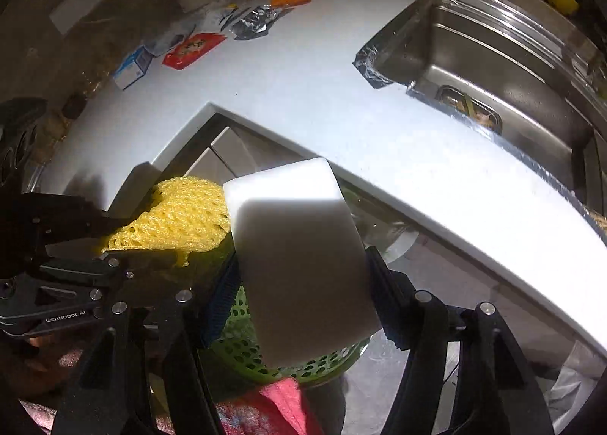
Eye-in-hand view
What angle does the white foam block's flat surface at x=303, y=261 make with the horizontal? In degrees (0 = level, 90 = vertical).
11 degrees
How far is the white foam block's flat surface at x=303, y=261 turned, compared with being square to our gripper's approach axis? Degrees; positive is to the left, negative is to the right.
2
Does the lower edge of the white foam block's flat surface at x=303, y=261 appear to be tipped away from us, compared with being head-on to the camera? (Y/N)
N
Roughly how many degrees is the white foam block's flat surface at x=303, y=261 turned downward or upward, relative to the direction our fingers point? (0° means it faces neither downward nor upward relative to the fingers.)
Upward by 43 degrees
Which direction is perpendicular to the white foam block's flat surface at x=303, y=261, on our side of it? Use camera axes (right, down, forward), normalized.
(-0.01, -0.38, -0.93)
